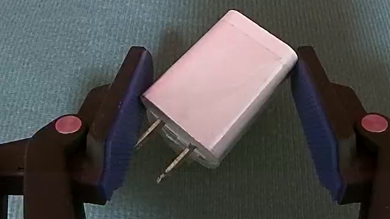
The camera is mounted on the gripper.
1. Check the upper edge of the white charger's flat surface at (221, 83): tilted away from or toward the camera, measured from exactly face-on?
Away
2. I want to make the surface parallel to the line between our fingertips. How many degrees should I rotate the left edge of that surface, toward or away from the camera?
0°
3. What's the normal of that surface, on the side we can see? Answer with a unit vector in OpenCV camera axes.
[-0.05, -0.30, -0.95]
